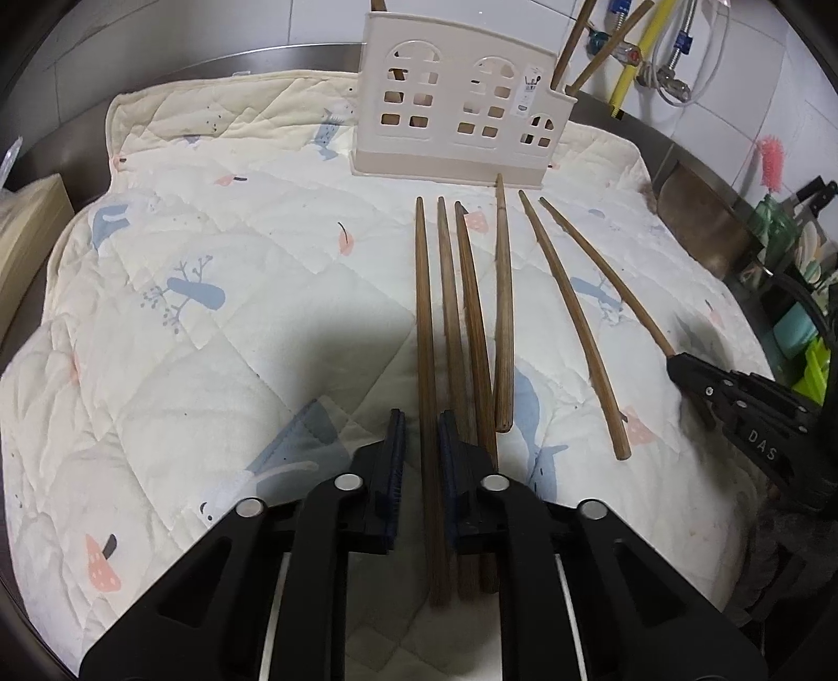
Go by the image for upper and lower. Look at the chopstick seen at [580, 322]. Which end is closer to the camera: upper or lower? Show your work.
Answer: Ends: lower [623, 460]; upper [517, 191]
Axis, upper to lower (right, down, forward): x=0.04, y=0.82, z=-0.57
Result: The lower end.
